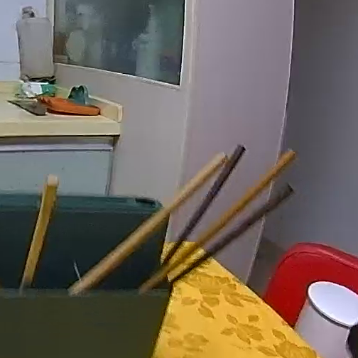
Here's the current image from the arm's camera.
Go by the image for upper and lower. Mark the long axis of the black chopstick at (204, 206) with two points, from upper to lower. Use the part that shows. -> (242, 145) and (162, 266)
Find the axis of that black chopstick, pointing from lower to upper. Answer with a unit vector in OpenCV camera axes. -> x=0.56, y=-0.81, z=0.14
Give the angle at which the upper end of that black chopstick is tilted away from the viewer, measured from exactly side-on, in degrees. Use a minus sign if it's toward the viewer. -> 7
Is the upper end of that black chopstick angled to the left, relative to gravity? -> Nope.
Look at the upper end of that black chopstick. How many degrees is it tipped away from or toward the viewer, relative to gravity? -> Away by 25 deg.
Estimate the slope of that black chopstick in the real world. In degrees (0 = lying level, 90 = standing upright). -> 57 deg.
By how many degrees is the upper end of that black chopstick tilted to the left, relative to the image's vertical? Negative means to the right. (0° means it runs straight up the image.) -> -33
